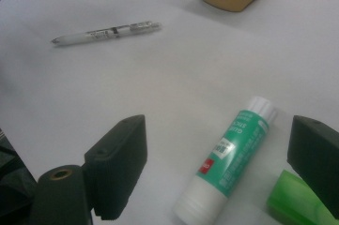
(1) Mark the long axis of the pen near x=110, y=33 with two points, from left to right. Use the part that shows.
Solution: x=52, y=42 and x=161, y=24
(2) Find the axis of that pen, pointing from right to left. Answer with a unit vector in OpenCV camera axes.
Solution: [-0.96, 0.10, 0.25]
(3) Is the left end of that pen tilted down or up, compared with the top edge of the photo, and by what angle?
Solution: 9° down.
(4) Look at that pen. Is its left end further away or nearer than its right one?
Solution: Further away.
